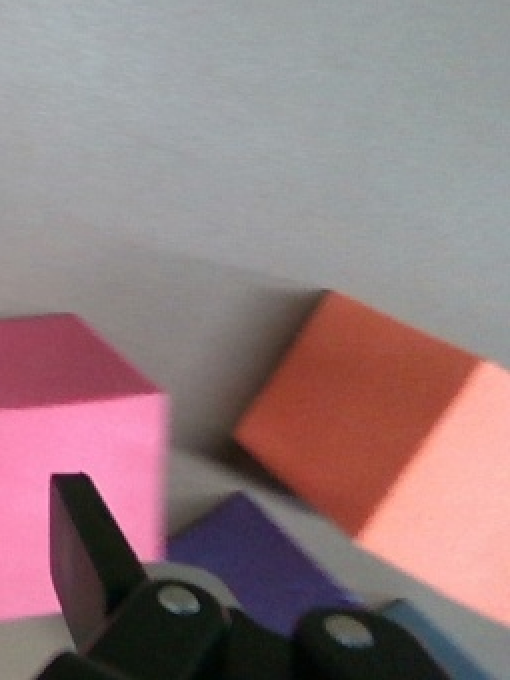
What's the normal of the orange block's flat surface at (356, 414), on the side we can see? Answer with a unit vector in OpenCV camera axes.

[-0.61, -0.36, -0.70]

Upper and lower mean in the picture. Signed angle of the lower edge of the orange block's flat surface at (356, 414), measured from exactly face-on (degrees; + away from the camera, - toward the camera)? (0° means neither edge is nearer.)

-22

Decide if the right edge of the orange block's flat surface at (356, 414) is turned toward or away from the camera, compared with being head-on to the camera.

toward

